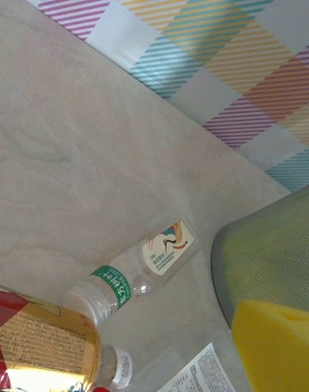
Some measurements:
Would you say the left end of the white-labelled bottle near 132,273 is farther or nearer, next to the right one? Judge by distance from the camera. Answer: Nearer
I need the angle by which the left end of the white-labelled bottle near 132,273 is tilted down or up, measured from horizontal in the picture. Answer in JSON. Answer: {"direction": "down", "degrees": 35}
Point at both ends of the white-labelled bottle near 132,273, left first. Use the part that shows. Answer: 71,316 and 194,229
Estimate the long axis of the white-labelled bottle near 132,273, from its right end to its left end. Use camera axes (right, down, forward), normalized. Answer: (-0.63, 0.37, -0.68)
